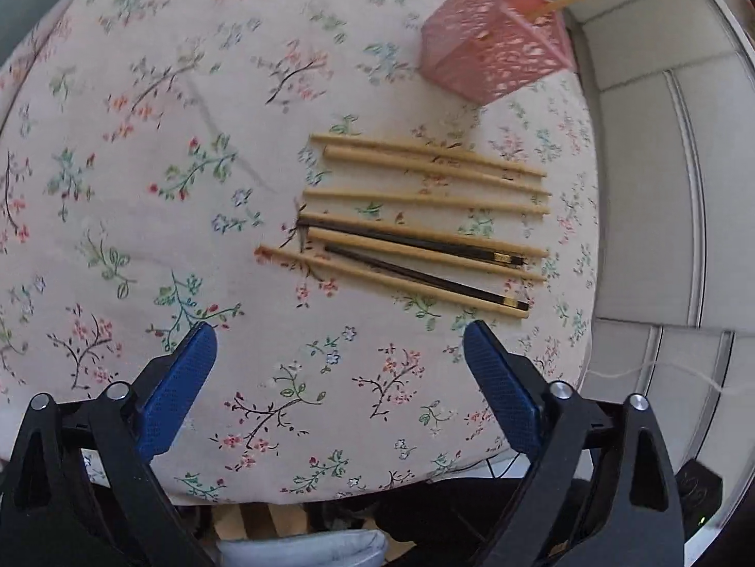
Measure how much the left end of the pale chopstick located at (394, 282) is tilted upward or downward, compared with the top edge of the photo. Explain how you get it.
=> Ends: left (259, 245); right (528, 316)
Result: 15° upward
